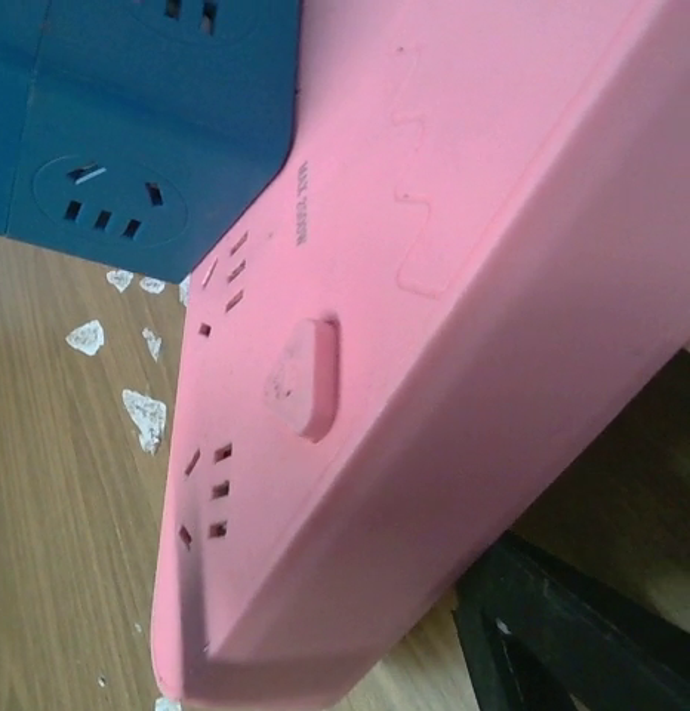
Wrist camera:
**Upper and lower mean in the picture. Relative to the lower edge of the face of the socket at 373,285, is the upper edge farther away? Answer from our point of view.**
Yep.

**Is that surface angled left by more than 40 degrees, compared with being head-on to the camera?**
Yep.

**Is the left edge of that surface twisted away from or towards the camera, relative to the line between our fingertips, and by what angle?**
64 degrees away from the camera.

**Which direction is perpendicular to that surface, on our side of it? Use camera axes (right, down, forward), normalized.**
(-0.80, -0.21, -0.56)

